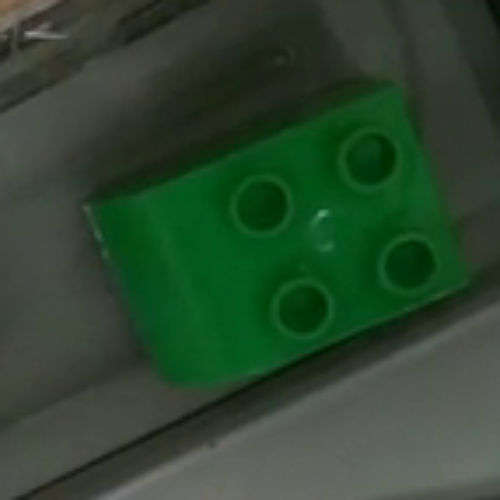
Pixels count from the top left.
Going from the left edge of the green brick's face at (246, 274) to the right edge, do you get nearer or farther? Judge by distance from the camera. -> farther
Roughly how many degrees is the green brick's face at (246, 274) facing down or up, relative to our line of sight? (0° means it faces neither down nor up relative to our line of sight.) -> 0°
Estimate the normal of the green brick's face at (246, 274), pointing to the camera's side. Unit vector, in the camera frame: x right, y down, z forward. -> x=0.19, y=-0.01, z=-0.98
